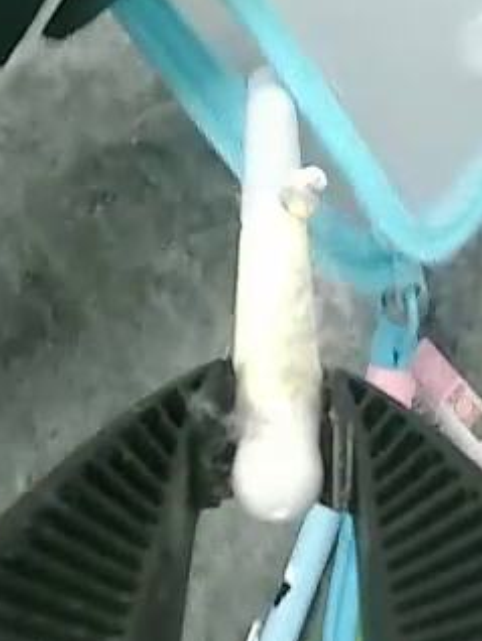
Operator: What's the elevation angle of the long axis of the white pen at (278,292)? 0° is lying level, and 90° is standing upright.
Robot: 35 deg
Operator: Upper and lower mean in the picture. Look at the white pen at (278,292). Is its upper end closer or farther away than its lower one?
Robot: farther away
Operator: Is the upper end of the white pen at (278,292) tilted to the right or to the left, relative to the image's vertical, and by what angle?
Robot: 1 deg left
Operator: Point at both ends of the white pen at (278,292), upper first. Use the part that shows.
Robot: (272,69) and (283,521)
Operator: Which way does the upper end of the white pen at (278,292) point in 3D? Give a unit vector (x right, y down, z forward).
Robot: x=0.01, y=-0.66, z=0.75
